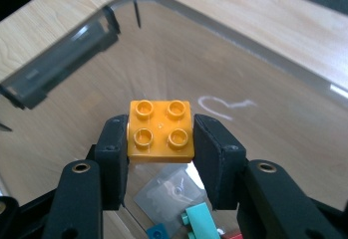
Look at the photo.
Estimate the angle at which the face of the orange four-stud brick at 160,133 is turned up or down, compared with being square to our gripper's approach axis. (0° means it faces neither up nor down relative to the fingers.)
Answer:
46° up
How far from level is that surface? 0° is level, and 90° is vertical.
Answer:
8°
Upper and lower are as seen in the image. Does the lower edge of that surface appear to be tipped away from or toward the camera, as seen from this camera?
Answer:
Toward
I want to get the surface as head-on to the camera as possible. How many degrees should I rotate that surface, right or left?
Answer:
Turn it 4° left
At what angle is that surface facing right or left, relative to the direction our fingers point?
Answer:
2° left
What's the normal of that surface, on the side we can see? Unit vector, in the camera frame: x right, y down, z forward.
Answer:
[0.11, -0.46, -0.88]
